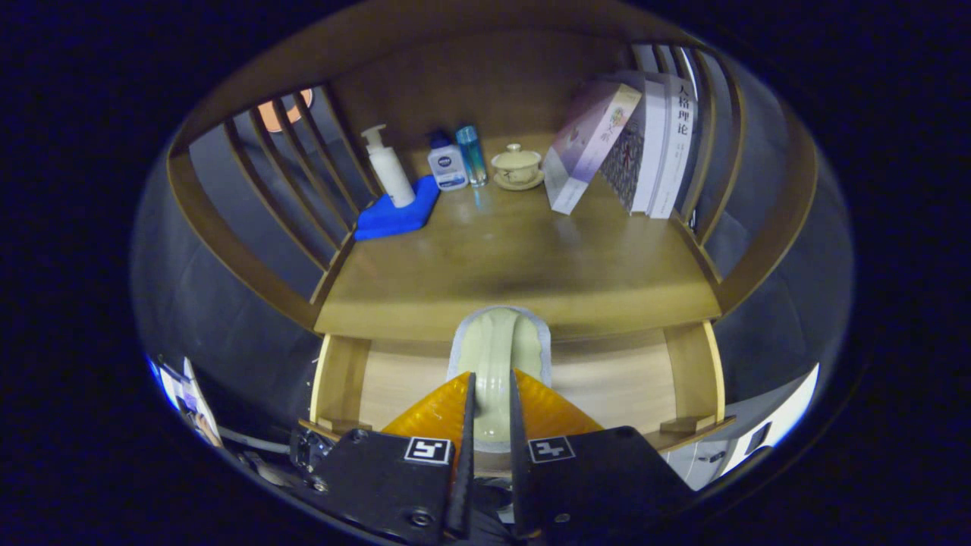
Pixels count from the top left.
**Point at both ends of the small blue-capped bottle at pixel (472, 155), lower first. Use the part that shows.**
(480, 186) and (463, 126)

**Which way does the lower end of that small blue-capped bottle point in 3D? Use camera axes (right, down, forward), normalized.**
x=0.17, y=0.50, z=0.85

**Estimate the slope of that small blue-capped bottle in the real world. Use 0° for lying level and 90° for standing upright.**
84 degrees.

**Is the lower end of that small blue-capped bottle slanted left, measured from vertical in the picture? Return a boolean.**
False

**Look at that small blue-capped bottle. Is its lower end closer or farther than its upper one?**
Farther.

